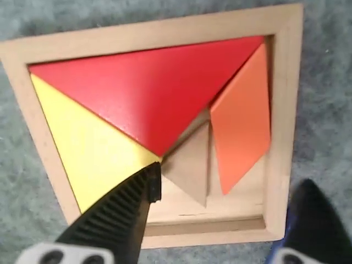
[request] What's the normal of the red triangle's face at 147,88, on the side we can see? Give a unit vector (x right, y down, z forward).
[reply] x=-0.06, y=0.40, z=-0.91
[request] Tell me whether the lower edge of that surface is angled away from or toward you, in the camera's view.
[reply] away from me
